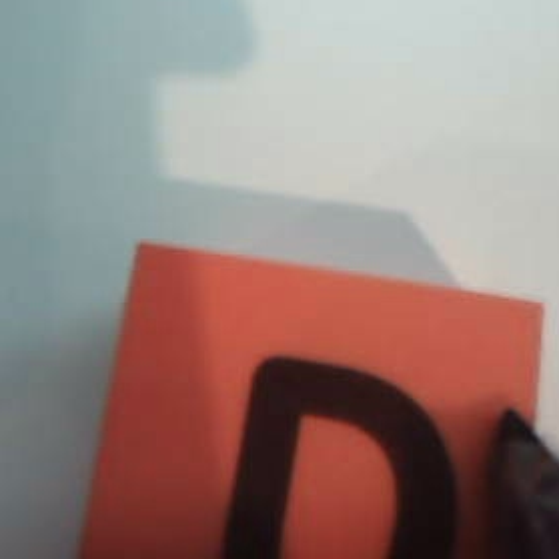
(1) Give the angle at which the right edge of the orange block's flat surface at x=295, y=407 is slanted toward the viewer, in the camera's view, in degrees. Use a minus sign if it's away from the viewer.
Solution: 2
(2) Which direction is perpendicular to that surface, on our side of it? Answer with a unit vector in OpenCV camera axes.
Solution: x=-0.06, y=-0.09, z=-0.99
